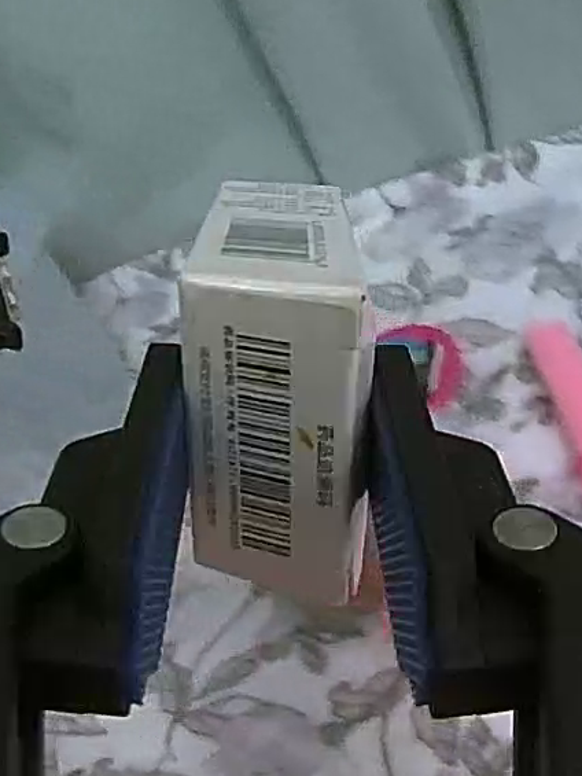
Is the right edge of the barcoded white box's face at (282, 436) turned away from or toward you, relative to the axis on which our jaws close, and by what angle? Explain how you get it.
Normal (right, down, forward): [-0.25, 0.53, -0.81]
Line between the fingertips: [1.00, 0.00, 0.03]
Result: Toward by 16°.
